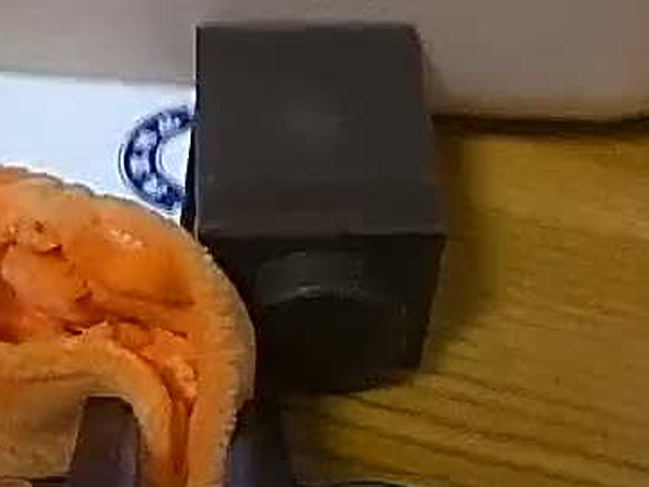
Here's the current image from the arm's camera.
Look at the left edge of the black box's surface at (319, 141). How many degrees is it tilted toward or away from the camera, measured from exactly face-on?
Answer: Toward by 4°
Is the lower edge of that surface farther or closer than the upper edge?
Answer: Closer
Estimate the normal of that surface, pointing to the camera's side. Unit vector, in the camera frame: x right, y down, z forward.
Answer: [0.06, -0.62, -0.78]
